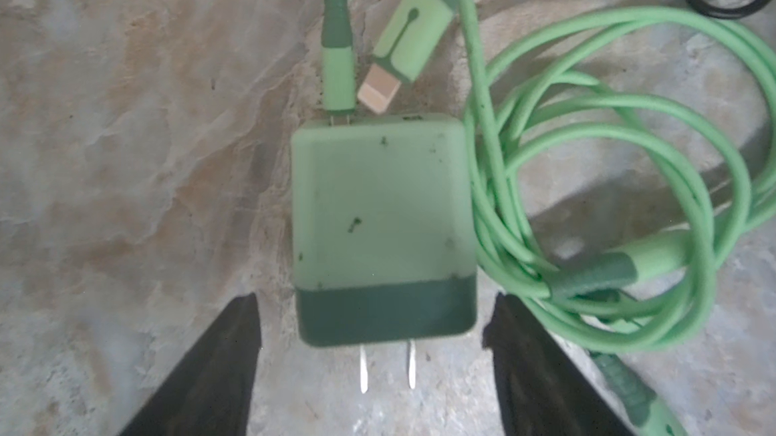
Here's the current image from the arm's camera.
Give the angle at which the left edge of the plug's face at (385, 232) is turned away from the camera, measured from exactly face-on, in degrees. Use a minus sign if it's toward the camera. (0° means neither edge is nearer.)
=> -5
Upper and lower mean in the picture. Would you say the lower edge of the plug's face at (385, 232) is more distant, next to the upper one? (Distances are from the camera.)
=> yes
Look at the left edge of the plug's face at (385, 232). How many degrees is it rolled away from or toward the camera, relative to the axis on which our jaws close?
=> 3 degrees toward
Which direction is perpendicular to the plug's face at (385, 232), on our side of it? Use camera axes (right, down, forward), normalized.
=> x=0.09, y=0.28, z=-0.96
